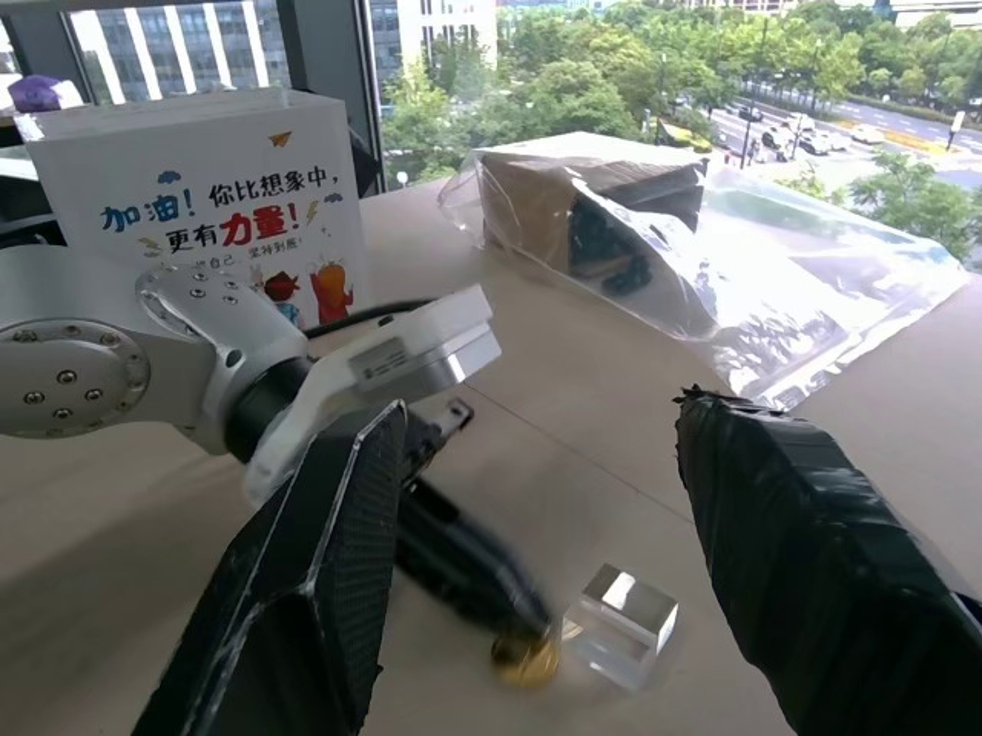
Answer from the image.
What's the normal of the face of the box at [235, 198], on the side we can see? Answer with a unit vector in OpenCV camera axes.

x=0.60, y=0.29, z=-0.75

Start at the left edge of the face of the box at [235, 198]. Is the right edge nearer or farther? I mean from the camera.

Farther

